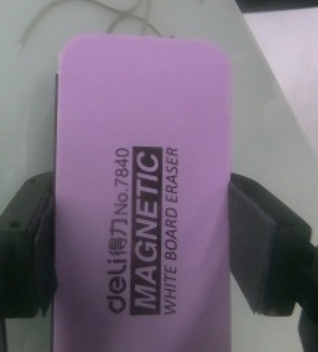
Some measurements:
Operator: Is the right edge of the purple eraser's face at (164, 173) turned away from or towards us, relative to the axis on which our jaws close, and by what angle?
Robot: Away from us by 4°.
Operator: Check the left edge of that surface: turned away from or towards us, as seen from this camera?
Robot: Towards us.
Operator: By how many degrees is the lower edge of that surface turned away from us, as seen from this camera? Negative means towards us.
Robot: -6
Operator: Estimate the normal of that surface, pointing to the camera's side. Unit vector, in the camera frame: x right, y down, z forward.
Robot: (0.24, -0.10, -0.97)
